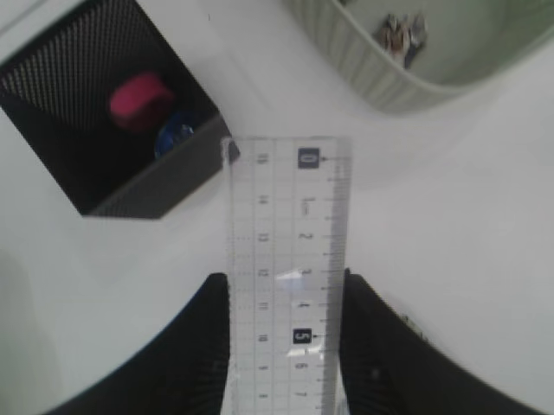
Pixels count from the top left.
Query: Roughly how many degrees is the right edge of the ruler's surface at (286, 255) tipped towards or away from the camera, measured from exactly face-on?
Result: away from the camera by 6 deg
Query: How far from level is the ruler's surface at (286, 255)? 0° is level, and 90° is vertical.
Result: 20 deg
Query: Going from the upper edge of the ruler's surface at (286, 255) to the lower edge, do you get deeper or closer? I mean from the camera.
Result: deeper
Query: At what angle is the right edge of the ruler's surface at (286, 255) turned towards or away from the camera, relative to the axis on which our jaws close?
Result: away from the camera by 5 deg
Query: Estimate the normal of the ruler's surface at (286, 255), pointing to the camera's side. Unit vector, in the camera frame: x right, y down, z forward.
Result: (0.08, 0.32, -0.94)
